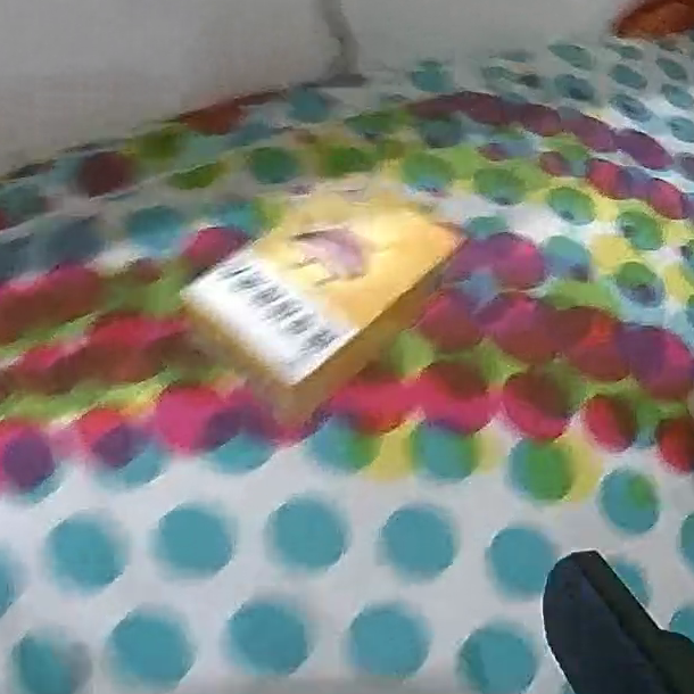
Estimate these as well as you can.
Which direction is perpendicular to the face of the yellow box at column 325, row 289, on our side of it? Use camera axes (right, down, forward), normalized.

(0.11, -0.56, -0.82)

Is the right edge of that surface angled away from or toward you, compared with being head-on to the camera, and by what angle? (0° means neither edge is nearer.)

6 deg away from me

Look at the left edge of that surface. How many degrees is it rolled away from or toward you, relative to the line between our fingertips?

1 deg away from me

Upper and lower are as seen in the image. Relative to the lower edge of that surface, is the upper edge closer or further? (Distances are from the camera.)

further

